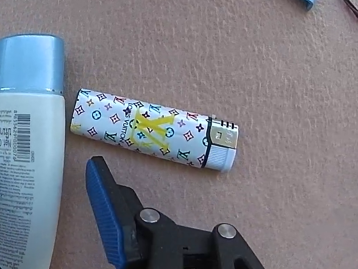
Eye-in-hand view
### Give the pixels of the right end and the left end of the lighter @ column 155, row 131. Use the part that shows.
column 235, row 154 and column 73, row 107

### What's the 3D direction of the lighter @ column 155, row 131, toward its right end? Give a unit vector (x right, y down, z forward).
(0.96, 0.27, 0.07)

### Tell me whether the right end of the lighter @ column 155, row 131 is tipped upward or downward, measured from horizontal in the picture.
Down

